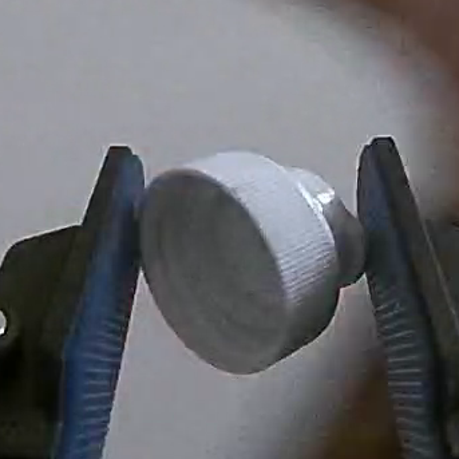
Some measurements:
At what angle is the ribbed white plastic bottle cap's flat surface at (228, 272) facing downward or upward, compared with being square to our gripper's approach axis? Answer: Up by 12°
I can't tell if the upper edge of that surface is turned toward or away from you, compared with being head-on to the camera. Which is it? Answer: Toward
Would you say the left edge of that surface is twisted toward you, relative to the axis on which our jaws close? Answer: Nope
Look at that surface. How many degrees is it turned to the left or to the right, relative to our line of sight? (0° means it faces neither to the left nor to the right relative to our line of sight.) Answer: Left by 40°
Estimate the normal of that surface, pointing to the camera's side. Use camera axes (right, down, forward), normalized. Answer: (-0.61, 0.29, -0.74)
